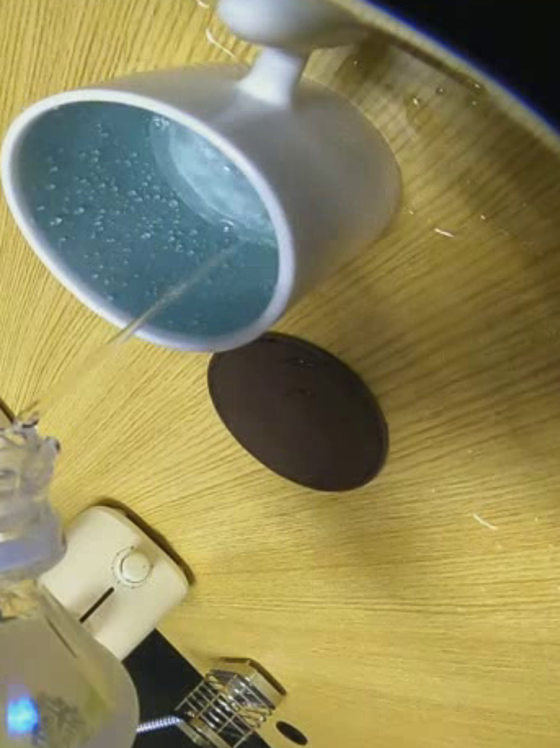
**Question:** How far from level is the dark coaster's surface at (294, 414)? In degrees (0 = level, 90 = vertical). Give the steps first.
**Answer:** Normal (right, down, forward): [-0.43, 0.49, -0.76]
Up: [-0.43, 0.51, -0.75]
Result: 1°

